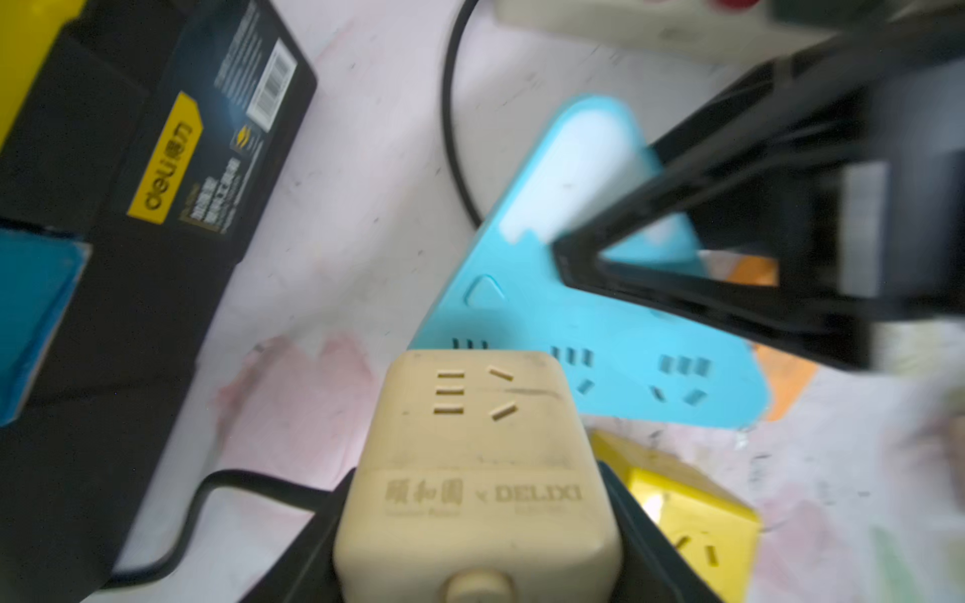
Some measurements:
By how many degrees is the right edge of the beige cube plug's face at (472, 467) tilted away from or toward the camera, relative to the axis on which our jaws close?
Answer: 1 deg away
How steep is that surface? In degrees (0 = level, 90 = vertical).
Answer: 57 deg
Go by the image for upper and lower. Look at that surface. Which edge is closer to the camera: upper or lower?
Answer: lower
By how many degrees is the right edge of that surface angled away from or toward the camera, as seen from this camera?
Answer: 1 deg away
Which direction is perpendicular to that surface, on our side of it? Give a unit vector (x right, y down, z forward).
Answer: (0.03, -0.87, -0.49)
